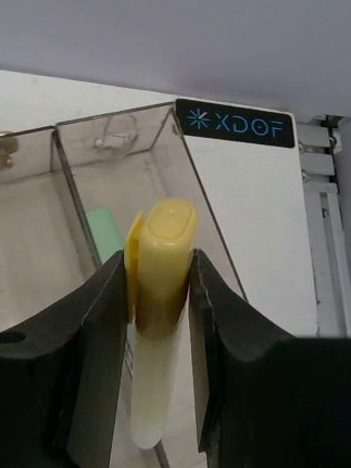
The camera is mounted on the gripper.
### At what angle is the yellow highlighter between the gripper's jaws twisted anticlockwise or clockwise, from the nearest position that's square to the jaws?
clockwise by 4 degrees

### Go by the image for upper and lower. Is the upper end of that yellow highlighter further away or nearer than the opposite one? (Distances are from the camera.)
nearer

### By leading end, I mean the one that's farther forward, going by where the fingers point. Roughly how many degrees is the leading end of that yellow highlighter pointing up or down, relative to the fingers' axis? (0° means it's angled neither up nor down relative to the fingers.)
up by 74 degrees

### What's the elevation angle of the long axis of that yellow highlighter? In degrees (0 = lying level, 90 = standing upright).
53 degrees

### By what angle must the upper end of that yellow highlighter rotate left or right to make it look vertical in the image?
turn it left by 3 degrees

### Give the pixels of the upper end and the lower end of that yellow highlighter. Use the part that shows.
(163, 197) and (149, 448)

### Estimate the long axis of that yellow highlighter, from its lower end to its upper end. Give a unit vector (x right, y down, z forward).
(0.06, -0.79, -0.61)

